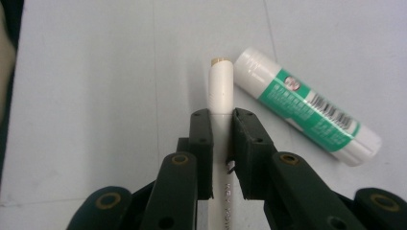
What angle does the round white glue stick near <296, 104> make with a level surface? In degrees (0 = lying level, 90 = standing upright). 1°
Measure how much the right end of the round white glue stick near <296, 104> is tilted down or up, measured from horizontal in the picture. Down by 36°
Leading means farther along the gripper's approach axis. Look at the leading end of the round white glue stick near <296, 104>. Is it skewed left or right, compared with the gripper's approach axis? Left
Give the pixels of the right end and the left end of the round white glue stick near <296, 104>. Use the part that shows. <371, 158> and <236, 60>
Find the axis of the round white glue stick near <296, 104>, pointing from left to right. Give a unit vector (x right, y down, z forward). x=0.77, y=0.62, z=-0.16
